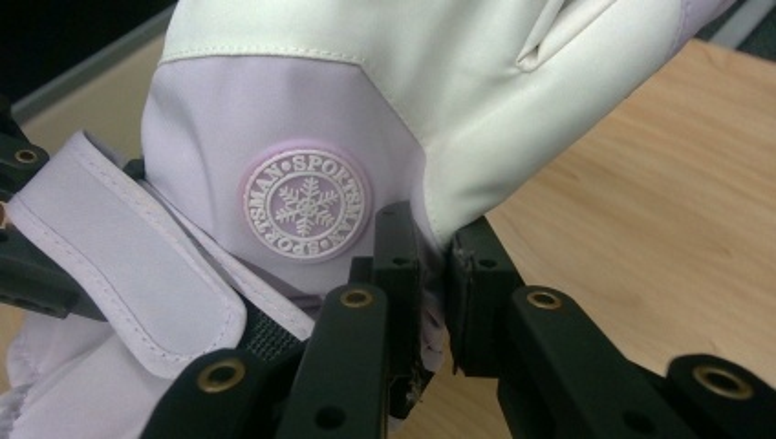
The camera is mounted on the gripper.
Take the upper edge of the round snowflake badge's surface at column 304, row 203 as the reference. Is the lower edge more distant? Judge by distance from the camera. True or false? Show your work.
Normal (right, down, forward): (0.19, 0.44, -0.88)
Result: True

